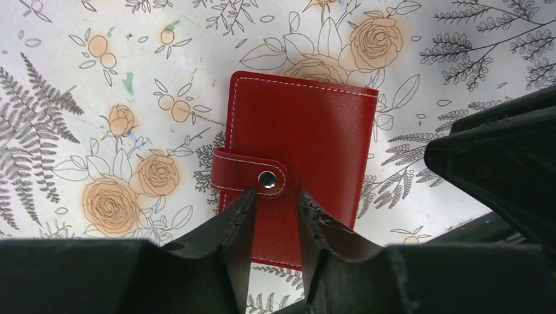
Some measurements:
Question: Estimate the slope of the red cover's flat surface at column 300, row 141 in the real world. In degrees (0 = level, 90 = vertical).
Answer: 1 degree

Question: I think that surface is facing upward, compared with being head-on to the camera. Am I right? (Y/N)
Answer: N

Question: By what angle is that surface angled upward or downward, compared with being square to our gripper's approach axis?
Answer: up by 38 degrees

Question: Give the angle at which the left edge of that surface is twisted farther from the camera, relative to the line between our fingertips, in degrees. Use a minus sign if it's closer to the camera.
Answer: 5

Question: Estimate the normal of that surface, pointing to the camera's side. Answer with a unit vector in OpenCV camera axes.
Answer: x=-0.09, y=0.19, z=-0.98

